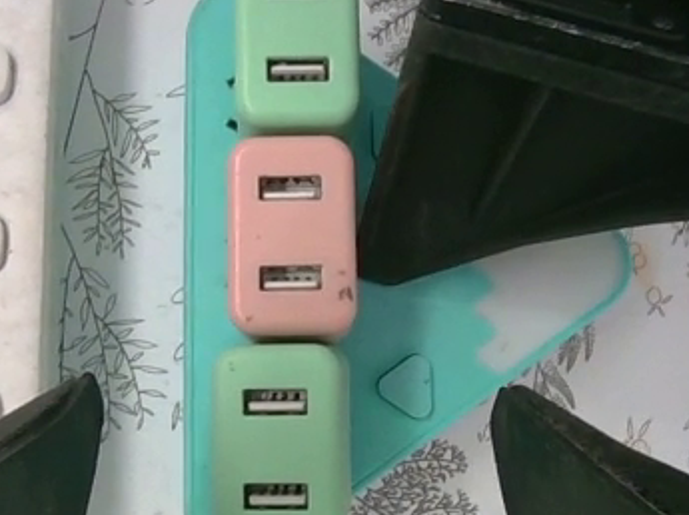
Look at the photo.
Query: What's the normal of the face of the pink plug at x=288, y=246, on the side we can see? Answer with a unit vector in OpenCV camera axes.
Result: x=0.01, y=-0.06, z=-1.00
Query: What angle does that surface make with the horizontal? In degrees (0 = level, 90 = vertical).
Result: 16 degrees
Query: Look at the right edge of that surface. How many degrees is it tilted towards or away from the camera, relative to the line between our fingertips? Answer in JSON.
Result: {"direction": "towards", "degrees": 2}
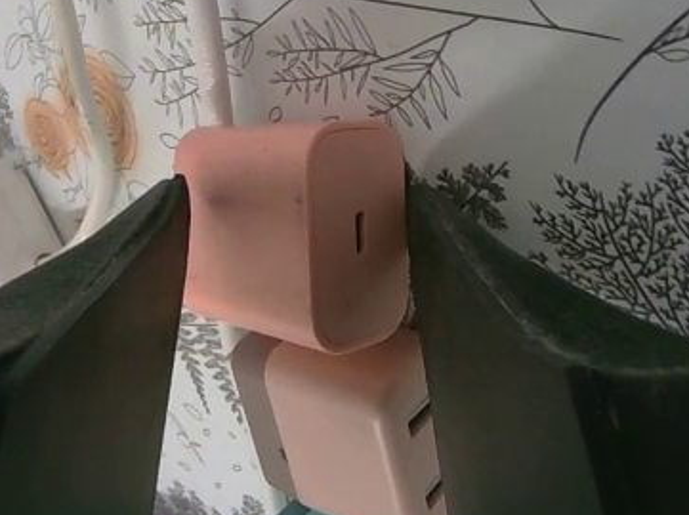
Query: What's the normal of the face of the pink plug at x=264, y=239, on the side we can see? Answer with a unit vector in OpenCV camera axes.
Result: x=-0.67, y=0.25, z=-0.70
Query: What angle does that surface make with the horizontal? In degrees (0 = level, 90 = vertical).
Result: 13 degrees
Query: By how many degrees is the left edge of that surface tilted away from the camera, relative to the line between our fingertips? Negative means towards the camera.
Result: 45
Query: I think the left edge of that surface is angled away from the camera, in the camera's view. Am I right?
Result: Yes
